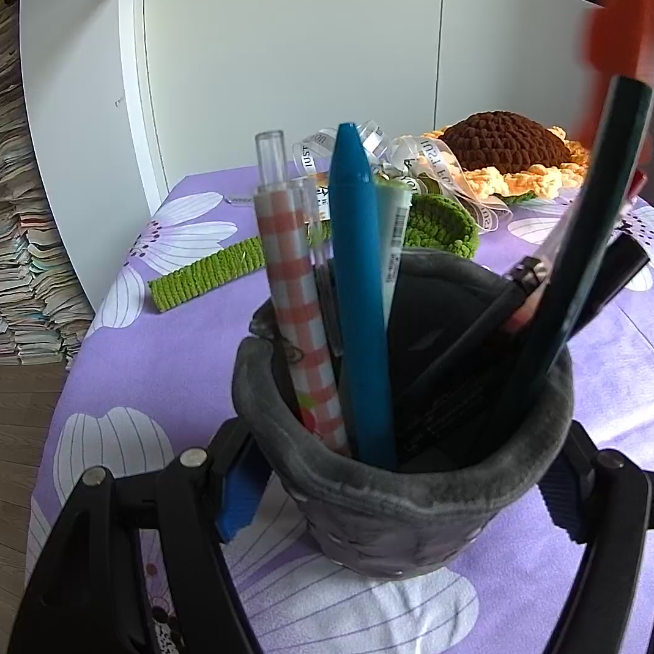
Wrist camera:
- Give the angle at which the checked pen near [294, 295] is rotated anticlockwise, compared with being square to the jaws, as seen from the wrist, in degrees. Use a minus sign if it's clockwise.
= 9
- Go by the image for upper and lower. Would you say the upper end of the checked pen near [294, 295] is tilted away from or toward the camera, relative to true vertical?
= Away from the camera.
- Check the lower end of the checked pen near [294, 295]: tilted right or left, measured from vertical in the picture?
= Right.
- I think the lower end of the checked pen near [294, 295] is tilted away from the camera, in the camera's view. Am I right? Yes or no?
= Yes.
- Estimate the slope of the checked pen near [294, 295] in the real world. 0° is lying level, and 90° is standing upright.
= 62°.
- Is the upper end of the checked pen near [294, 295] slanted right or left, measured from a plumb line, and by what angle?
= Left by 2°.
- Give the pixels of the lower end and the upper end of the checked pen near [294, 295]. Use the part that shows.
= [334, 455] and [268, 131]
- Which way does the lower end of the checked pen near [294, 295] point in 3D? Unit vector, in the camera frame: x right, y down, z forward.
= [0.19, 0.94, 0.27]
